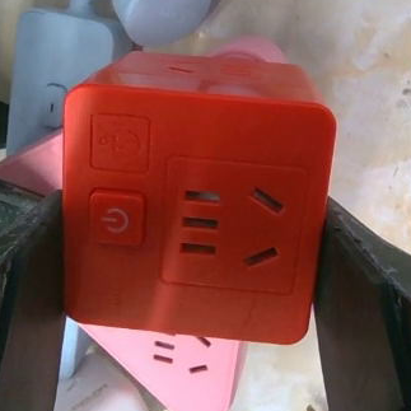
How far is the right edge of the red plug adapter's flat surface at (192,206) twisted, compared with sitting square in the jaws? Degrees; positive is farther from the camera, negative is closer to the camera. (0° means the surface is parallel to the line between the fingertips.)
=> -4
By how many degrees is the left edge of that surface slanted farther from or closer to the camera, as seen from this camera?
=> farther by 5 deg
